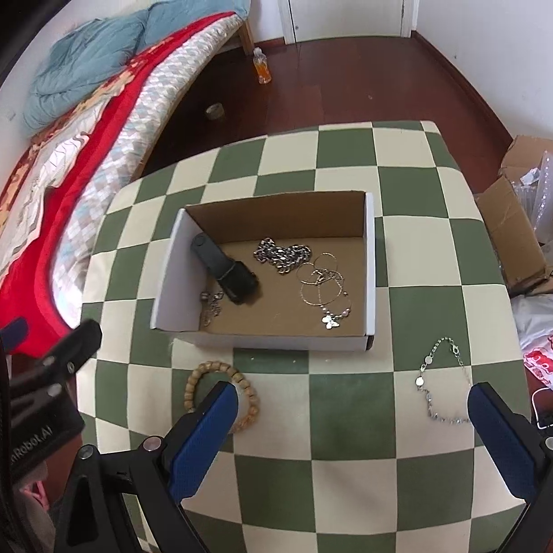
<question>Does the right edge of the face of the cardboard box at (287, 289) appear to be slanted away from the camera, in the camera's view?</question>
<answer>No.</answer>
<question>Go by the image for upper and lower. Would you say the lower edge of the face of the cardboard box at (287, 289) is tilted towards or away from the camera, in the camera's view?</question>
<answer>Towards the camera.</answer>
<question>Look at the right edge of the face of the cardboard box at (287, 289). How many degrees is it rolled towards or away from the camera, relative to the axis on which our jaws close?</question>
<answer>1° towards the camera.</answer>
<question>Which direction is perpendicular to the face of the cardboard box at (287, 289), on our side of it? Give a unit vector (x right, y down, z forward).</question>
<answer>x=-0.27, y=-0.37, z=-0.89</answer>
